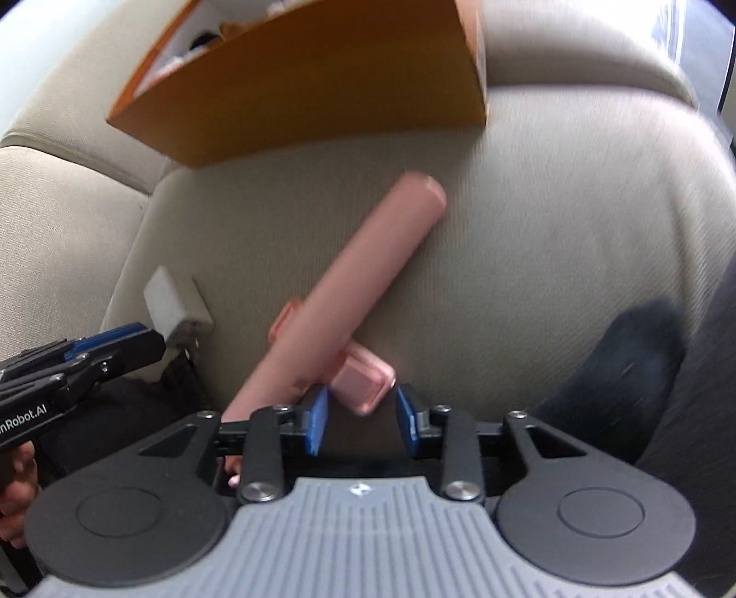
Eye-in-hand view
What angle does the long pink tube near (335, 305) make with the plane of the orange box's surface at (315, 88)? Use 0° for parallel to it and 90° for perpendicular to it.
62°.
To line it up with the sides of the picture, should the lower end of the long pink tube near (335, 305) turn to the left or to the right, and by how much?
Turn it 39° to the right.
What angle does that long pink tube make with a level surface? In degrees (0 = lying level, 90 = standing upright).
4°.
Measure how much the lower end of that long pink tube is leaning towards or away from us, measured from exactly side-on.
1° towards us.
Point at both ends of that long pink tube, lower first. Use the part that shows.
(237, 430) and (436, 182)
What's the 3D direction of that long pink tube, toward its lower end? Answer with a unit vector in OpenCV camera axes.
(-0.62, 0.78, -0.09)
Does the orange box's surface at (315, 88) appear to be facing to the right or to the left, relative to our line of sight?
To the left.
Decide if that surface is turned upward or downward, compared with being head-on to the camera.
Downward.
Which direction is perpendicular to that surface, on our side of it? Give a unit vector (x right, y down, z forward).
(-0.18, 0.97, -0.16)
